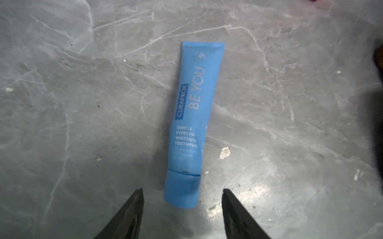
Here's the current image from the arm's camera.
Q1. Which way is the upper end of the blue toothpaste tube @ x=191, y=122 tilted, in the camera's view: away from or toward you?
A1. away

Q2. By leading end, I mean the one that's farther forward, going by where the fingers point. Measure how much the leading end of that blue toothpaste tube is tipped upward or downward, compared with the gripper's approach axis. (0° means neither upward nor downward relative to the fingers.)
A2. 50° up

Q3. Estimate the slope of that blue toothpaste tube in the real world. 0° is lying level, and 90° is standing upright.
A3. 1°

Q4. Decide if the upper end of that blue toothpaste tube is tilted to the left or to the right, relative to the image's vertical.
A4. right

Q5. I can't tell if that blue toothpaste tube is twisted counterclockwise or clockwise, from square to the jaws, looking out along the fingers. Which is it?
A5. CW

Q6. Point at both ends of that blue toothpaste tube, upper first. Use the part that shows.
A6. x=202, y=39 and x=179, y=207

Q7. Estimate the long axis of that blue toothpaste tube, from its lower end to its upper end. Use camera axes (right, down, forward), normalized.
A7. [0.15, -0.96, 0.24]

